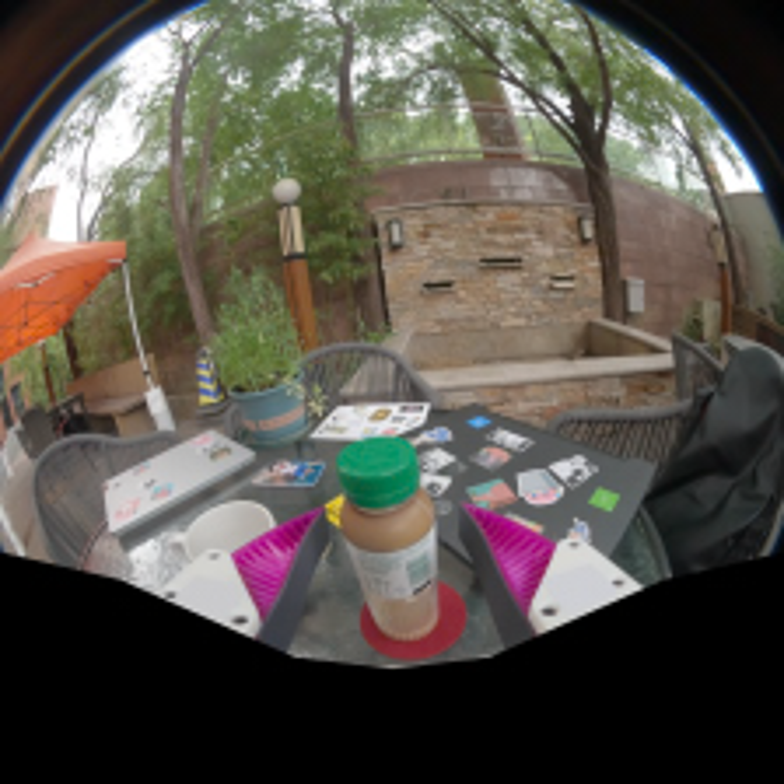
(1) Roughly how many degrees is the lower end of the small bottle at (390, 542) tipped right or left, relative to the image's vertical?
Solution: Right by 11 degrees.
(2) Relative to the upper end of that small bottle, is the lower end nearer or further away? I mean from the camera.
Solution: Further away.
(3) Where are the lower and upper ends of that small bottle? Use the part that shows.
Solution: (411, 640) and (372, 440)
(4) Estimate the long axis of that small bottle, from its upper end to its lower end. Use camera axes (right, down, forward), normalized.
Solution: (0.13, 0.96, 0.25)
